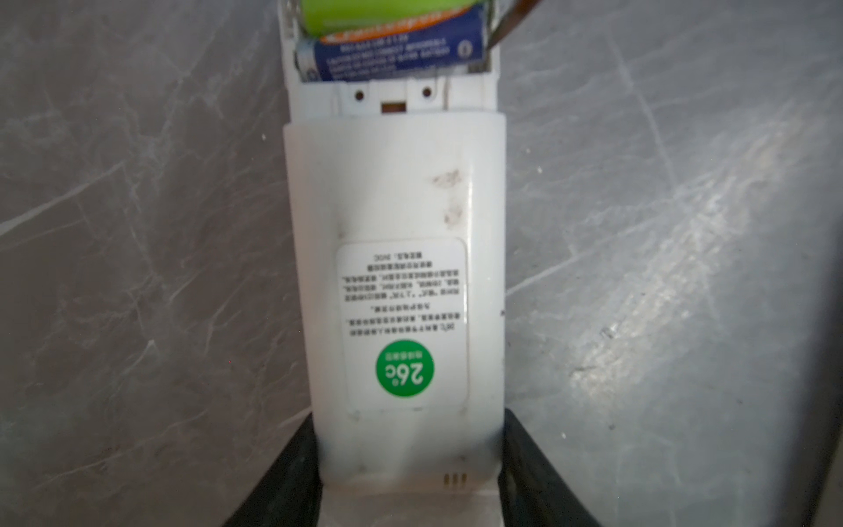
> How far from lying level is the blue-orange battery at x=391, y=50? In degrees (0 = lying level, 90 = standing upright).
8 degrees
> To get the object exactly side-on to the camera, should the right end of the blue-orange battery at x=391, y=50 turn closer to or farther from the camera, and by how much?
Turn it farther from the camera by 5 degrees
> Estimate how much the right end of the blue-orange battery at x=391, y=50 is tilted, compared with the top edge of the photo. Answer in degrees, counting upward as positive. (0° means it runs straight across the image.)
11
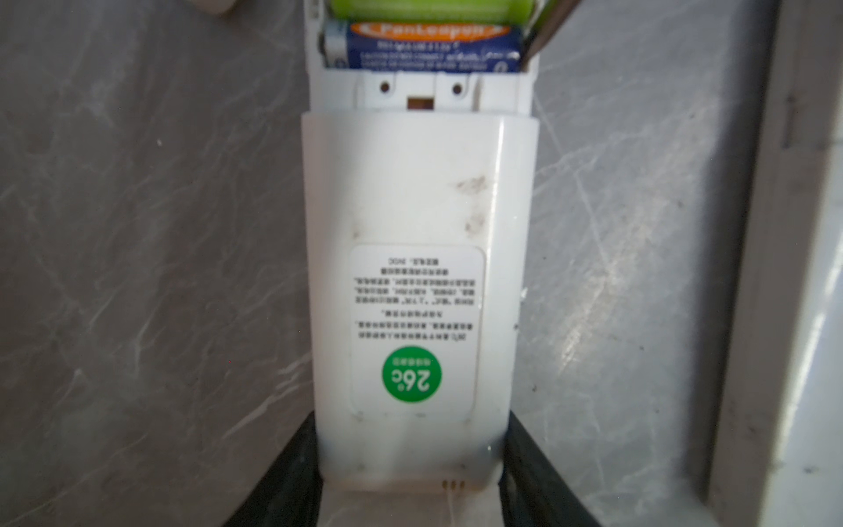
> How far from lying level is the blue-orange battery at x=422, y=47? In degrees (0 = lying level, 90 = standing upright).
7 degrees
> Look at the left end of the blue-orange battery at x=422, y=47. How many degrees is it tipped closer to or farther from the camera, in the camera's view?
0 degrees
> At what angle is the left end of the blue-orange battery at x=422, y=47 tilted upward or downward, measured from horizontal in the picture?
Upward by 1 degree
